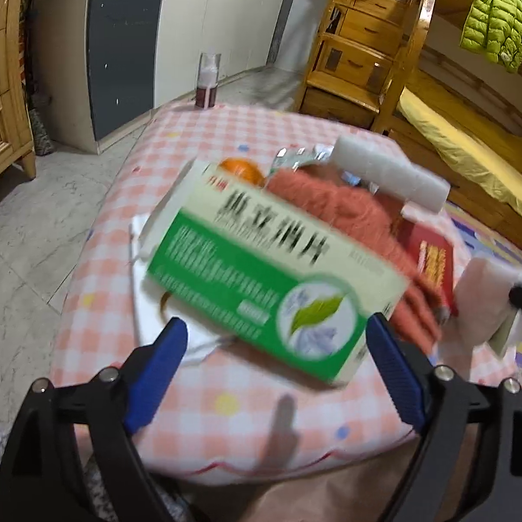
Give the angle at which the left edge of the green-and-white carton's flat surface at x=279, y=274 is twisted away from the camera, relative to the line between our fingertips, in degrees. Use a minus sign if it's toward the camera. 1
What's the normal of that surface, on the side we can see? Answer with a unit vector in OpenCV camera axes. (-0.05, -0.05, -1.00)
